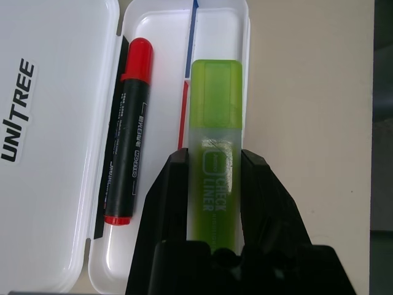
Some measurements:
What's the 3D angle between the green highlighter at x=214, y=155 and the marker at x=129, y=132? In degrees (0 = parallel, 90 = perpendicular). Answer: 3 degrees
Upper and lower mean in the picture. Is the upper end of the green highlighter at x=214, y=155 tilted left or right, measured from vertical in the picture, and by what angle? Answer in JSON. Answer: {"direction": "right", "degrees": 2}
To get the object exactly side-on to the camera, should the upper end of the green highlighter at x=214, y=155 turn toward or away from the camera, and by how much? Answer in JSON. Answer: {"turn": "toward", "degrees": 8}
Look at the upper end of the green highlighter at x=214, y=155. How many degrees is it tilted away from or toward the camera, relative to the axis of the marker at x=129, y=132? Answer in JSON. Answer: {"direction": "toward", "degrees": 1}
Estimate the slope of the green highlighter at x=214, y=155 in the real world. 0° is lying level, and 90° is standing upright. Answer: 0 degrees
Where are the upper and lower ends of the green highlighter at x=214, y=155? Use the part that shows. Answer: x=217, y=60 and x=211, y=251
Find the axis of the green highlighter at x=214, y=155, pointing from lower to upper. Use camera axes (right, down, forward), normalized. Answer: x=0.04, y=-0.99, z=0.14
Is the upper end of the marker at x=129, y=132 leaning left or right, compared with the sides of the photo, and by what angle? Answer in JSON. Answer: {"direction": "right", "degrees": 8}
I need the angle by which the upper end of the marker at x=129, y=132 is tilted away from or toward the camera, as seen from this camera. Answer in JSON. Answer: {"direction": "away", "degrees": 12}
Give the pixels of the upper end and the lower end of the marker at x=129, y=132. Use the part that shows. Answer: x=142, y=38 and x=117, y=225
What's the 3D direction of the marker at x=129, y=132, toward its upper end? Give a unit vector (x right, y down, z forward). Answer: x=0.09, y=-0.98, z=0.15
